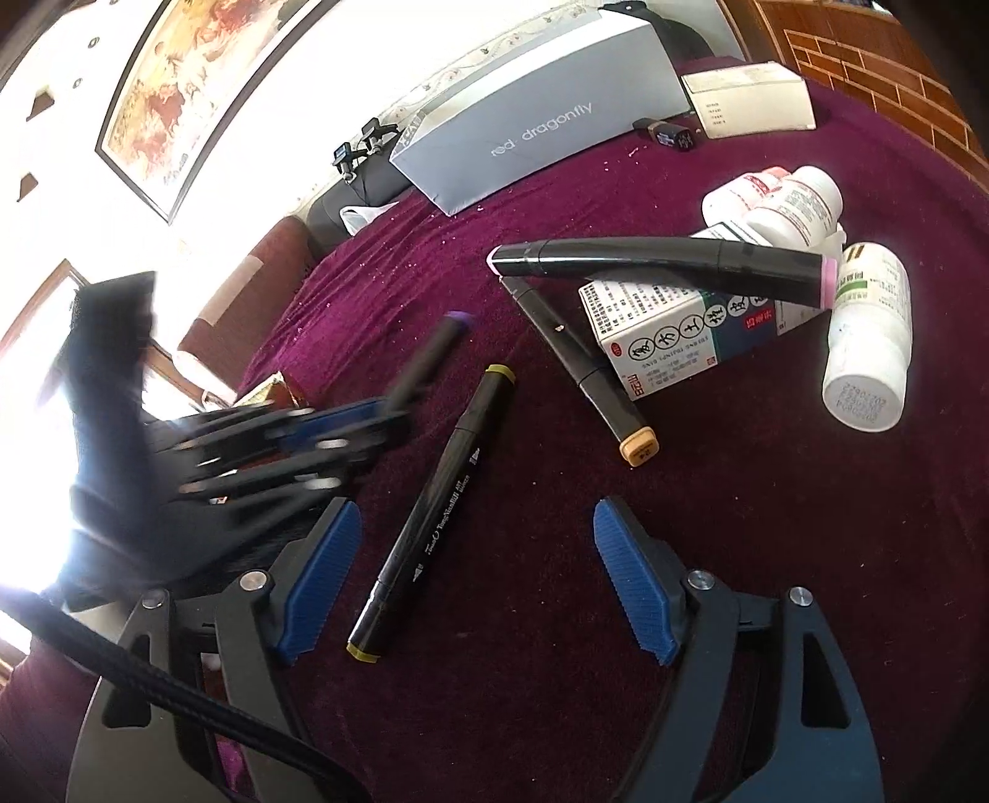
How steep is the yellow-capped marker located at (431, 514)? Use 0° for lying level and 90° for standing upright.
1 deg
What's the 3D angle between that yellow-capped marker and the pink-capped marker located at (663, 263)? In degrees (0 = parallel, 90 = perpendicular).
78 deg
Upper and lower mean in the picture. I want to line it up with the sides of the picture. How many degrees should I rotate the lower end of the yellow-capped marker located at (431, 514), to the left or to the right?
turn it 27 deg right
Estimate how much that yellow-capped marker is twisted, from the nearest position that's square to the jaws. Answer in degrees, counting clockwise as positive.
31
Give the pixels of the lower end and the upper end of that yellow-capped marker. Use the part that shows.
(356, 659) and (506, 367)
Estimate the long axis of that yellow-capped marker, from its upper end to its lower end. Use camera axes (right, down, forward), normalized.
[-0.42, 0.83, -0.36]
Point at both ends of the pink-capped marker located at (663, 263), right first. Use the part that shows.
(834, 287) and (486, 262)
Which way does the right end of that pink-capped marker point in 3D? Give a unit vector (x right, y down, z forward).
[0.64, 0.25, -0.73]
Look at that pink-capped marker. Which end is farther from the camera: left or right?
left
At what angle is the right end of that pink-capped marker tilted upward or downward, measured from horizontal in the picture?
4 deg down
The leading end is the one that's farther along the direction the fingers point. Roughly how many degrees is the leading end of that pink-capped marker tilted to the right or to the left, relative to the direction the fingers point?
37 deg left
